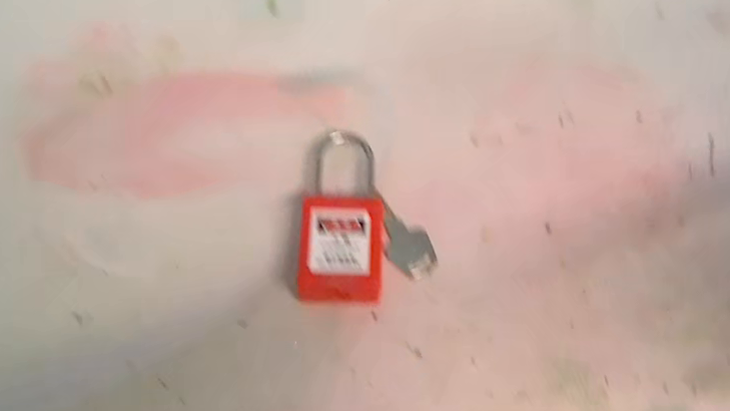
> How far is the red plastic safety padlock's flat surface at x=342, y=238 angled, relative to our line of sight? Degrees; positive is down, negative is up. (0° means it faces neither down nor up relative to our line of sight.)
-28
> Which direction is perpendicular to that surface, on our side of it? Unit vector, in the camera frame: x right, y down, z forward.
(0.01, -0.51, -0.86)
